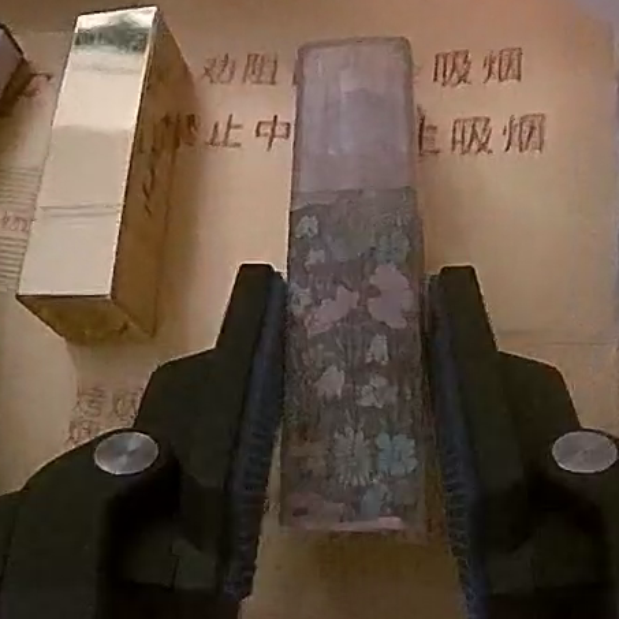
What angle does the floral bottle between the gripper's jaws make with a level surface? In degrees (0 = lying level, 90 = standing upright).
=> 3°
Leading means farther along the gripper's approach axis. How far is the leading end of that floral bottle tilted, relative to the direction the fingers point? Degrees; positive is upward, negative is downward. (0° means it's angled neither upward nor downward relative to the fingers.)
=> 37
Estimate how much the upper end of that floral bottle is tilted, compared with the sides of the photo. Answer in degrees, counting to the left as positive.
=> 0
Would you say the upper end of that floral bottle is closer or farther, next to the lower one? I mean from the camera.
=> farther
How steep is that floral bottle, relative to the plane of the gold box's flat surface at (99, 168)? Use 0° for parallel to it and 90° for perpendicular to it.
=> 1°
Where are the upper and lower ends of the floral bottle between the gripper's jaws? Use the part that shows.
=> (357, 37) and (355, 538)
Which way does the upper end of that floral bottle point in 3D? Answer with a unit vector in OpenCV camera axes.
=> [0.03, -0.93, 0.37]
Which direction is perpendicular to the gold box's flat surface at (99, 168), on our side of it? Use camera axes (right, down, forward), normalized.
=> [-0.20, -0.35, -0.91]
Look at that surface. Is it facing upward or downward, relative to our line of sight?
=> upward
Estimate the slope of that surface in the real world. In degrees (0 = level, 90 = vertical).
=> 2°
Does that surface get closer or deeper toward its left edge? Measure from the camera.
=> deeper
